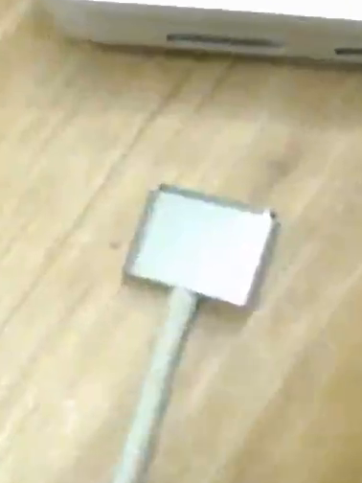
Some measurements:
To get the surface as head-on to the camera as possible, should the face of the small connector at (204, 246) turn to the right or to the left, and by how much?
Turn it to the right by 6°
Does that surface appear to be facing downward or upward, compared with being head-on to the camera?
Upward
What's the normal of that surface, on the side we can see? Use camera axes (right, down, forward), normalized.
(-0.13, -0.27, -0.95)
